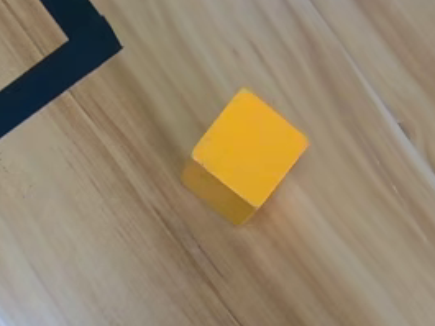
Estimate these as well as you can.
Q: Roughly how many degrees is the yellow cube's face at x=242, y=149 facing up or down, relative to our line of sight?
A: Up by 19°.
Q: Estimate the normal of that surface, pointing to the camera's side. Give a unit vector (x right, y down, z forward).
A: (0.13, -0.30, -0.94)
